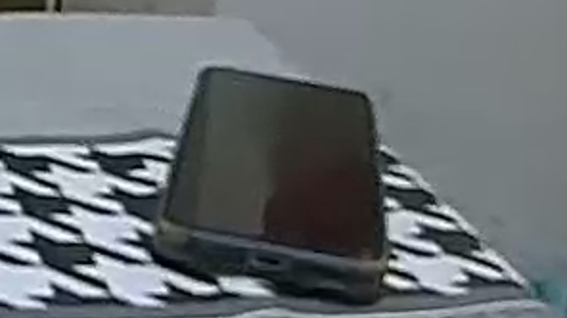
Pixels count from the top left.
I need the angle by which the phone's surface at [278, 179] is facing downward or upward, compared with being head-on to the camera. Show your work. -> Normal (right, down, forward): [0.17, -0.91, -0.38]
Result: 66° up
